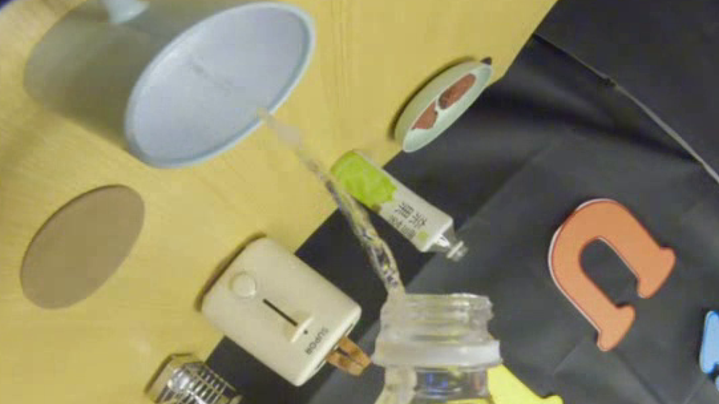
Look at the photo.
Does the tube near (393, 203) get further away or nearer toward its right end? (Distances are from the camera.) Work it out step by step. Ends: right (447, 248); left (339, 160)
Axis, left to right (right, down, forward): (0.71, 0.68, -0.20)
Result: nearer
